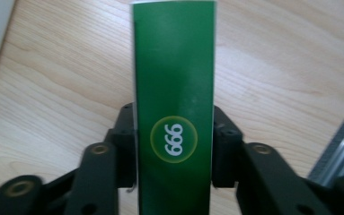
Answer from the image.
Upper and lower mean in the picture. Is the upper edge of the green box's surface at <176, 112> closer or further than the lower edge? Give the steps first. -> Normal (right, down, forward): [0.07, 0.16, -0.99]
Result: Closer.
